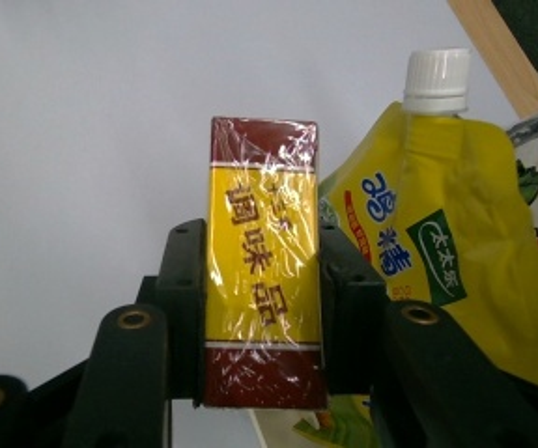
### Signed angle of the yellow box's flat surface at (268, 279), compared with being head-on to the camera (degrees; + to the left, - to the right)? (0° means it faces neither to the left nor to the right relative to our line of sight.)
-8

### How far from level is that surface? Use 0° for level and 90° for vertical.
6°

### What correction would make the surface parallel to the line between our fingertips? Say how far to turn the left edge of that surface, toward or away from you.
turn it 1° away from me

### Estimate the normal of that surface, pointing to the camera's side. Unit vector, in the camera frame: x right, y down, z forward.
x=0.15, y=-0.25, z=-0.96

